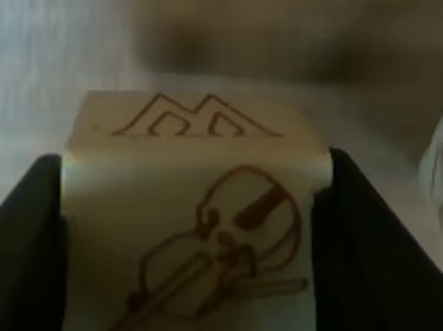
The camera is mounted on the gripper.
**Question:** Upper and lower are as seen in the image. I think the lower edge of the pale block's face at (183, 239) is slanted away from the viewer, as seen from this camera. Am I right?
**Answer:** Yes.

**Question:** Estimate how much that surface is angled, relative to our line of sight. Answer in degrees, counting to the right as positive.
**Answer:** 2

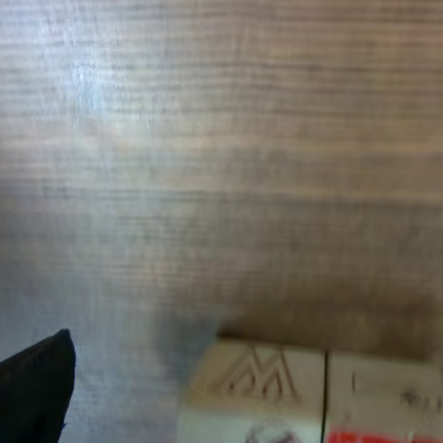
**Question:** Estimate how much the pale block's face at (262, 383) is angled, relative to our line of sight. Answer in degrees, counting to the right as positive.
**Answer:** 1

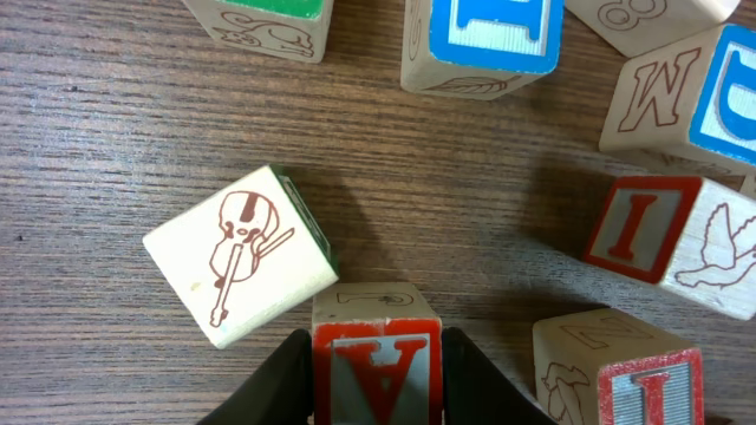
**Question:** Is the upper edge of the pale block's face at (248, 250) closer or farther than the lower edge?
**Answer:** Closer.

